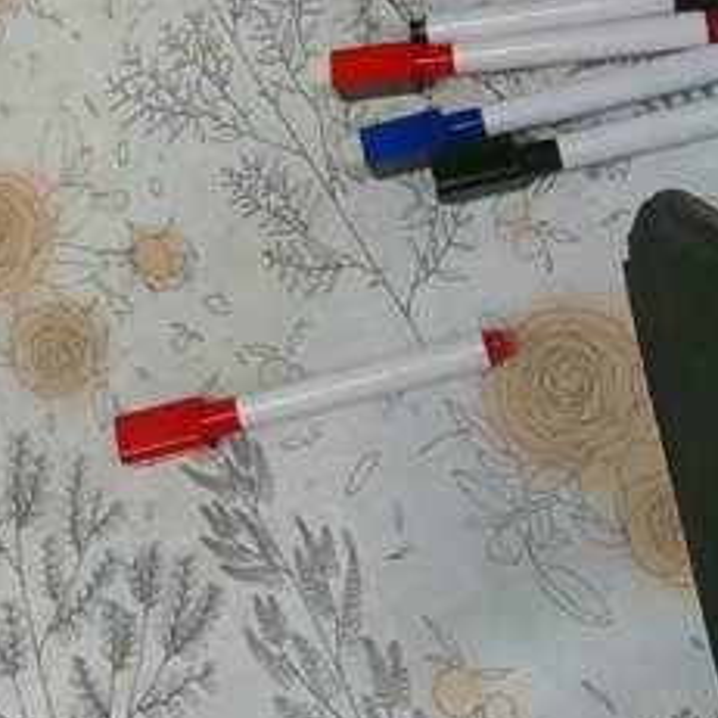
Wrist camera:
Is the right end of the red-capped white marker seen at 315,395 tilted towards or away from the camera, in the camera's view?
Towards.

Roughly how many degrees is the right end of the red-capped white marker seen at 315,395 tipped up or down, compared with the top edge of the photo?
15° up.

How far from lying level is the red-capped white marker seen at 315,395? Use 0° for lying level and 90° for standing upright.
2°.

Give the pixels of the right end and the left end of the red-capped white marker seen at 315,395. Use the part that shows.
511,343 and 117,446

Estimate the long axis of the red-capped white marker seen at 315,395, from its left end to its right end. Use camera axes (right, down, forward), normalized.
x=0.96, y=-0.25, z=-0.14

